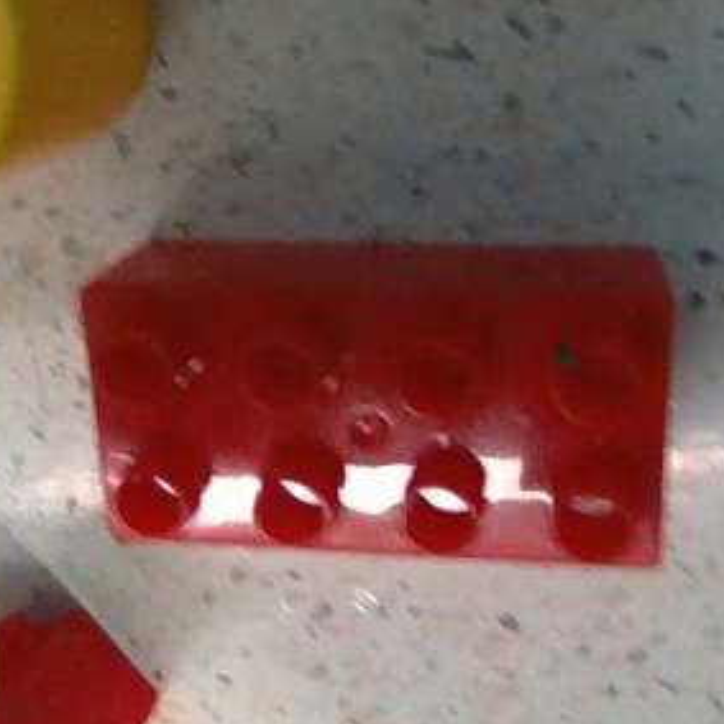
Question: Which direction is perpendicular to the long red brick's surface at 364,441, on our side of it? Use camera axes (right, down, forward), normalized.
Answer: [-0.15, 0.37, -0.92]

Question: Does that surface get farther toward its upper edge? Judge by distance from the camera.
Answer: no

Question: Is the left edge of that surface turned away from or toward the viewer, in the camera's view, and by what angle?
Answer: 9° away

